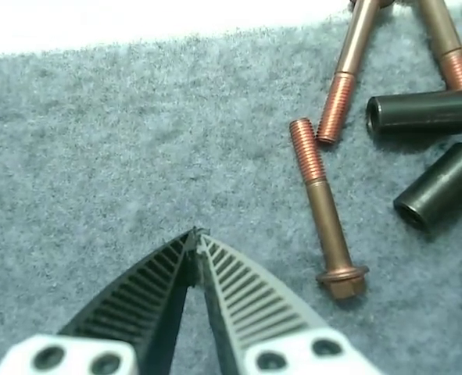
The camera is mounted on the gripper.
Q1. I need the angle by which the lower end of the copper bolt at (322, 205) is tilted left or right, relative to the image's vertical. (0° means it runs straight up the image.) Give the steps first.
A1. Ends: lower (348, 297); upper (299, 119)
Result: 15 degrees right

